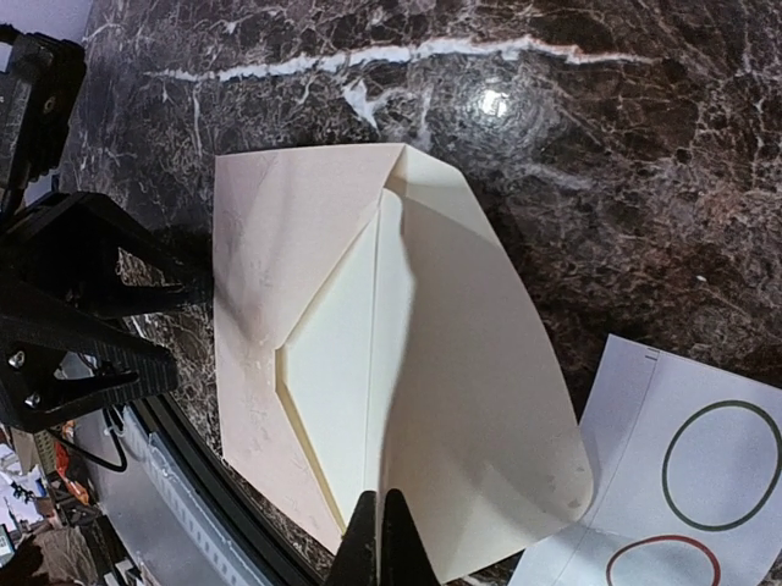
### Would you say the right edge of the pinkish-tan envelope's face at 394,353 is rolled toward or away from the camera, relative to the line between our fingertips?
toward the camera

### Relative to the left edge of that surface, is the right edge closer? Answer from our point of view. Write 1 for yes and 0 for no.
1

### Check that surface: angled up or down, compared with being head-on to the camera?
down

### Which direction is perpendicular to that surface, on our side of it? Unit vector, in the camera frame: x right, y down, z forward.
(-0.58, 0.12, -0.80)

